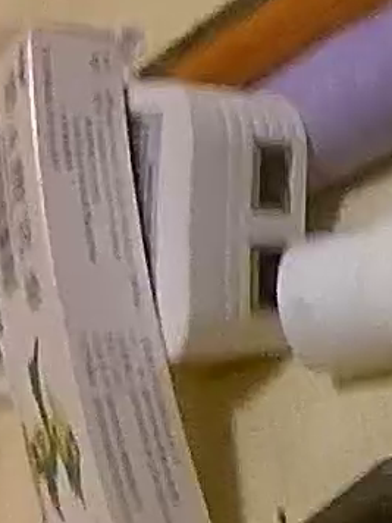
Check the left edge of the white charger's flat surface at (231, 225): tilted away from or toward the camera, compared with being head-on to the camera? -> Toward the camera.
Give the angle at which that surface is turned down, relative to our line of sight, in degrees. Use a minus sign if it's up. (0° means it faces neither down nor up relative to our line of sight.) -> 1
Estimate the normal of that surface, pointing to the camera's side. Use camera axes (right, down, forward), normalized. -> [0.48, 0.03, -0.87]
